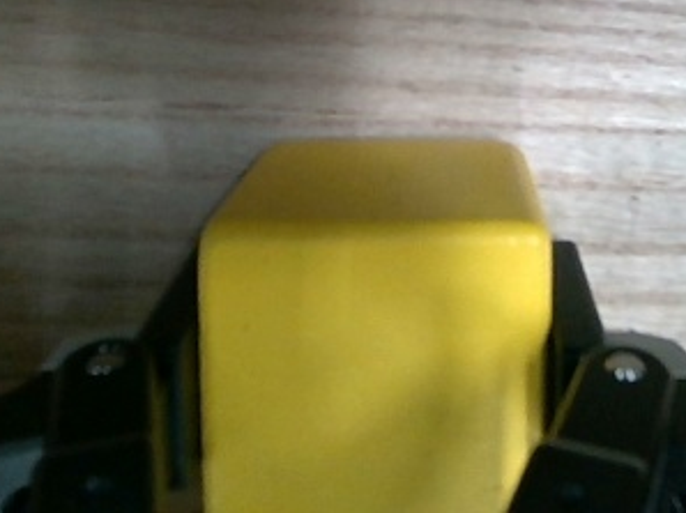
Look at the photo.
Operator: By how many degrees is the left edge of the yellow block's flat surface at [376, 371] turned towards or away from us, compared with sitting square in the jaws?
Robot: 2 degrees towards
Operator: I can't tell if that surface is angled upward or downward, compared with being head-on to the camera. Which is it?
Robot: Down
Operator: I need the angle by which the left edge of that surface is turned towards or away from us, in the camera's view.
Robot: 2 degrees away
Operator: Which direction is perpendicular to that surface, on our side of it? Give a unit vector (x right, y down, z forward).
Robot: (-0.07, 0.32, -0.95)
